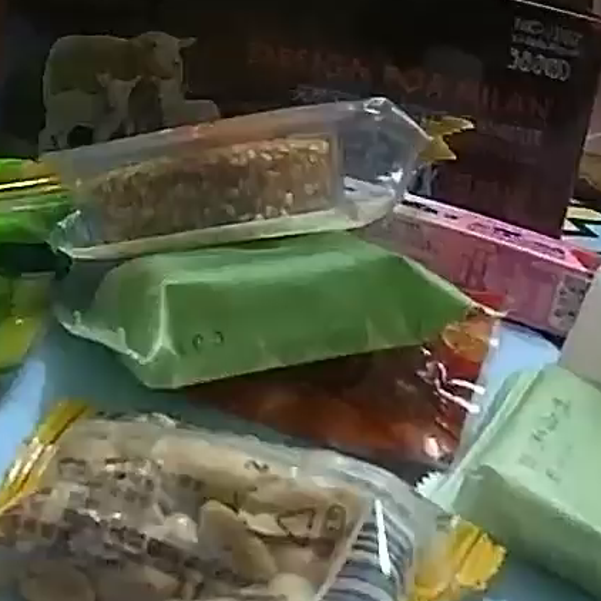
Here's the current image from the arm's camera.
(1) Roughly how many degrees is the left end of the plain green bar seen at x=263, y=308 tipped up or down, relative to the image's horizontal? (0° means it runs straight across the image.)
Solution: 4 deg down.
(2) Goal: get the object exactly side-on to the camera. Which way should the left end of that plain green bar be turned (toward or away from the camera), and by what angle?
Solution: Turn it 11 deg away from the camera.
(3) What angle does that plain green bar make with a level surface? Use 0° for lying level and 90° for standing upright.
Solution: 9 deg.
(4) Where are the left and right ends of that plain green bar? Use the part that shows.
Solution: x=54, y=327 and x=473, y=296
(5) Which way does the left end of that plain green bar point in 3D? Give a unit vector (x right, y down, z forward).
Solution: (-0.97, 0.08, -0.22)
